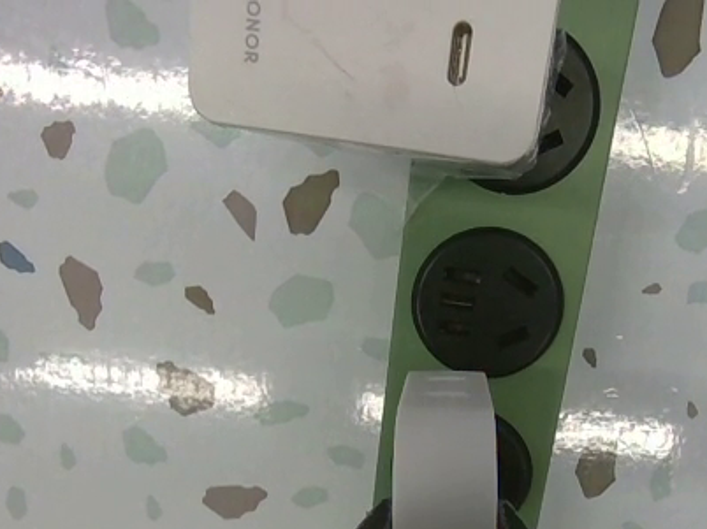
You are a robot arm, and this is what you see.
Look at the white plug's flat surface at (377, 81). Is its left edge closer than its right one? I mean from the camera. Nope.
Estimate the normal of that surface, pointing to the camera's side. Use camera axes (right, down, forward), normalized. (-0.23, 0.11, -0.97)
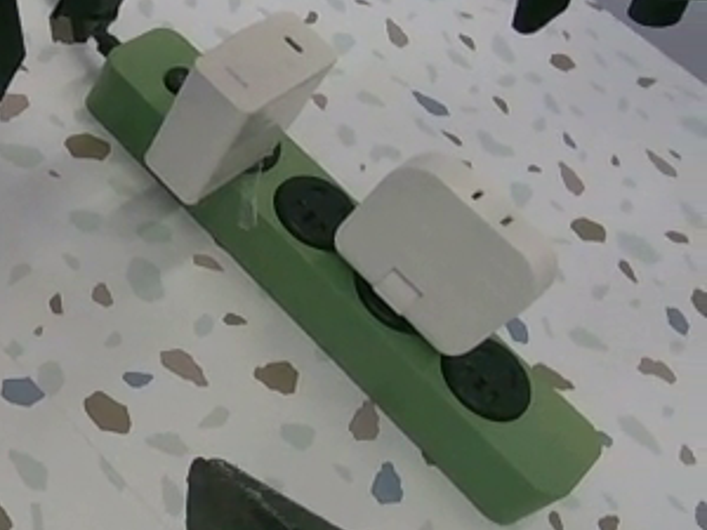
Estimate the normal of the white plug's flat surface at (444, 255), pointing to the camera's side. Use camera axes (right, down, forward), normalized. (-0.51, 0.40, -0.77)
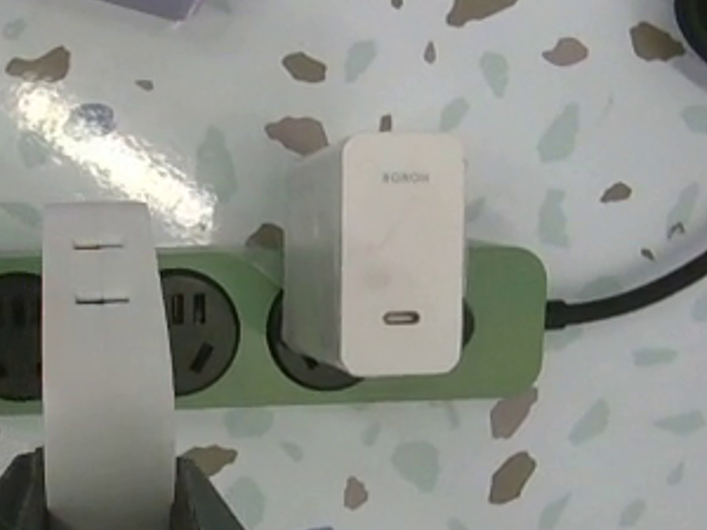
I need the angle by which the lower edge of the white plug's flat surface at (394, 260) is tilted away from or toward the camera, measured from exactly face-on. Away by 1°.
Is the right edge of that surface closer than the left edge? Nope.
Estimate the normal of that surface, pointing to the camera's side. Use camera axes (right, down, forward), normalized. (0.30, 0.02, -0.95)
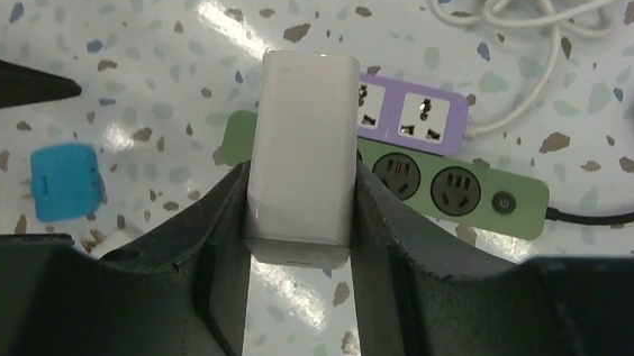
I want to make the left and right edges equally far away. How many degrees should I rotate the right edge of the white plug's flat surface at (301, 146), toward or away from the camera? Turn it toward the camera by 2°.
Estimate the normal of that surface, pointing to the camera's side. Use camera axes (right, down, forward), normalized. (0.06, -0.23, -0.97)
